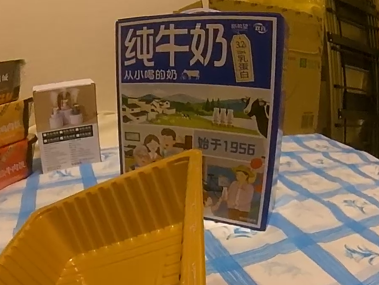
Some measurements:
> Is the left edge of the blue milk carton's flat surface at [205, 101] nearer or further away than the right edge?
further away
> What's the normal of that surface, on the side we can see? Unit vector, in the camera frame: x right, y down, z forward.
x=-0.38, y=0.21, z=-0.90
